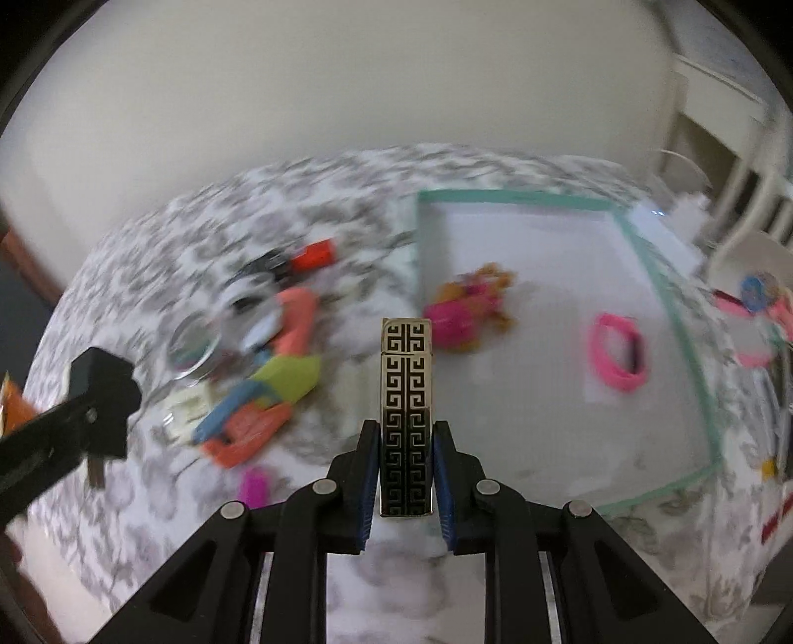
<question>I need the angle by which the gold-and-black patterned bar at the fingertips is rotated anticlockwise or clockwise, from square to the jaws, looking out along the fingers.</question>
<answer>Clockwise by 1 deg</answer>
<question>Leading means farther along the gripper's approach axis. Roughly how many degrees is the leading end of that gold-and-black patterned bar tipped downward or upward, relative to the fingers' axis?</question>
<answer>Up by 65 deg</answer>
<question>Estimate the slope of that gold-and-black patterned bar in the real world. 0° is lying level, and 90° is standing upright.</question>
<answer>18 deg</answer>
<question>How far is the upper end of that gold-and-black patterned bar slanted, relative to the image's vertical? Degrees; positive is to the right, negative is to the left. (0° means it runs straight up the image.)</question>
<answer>1</answer>
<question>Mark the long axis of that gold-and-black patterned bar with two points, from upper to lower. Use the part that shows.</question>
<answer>(x=408, y=318) and (x=405, y=516)</answer>
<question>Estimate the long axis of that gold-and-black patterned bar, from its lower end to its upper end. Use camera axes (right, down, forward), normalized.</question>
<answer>(0.02, -0.96, 0.27)</answer>
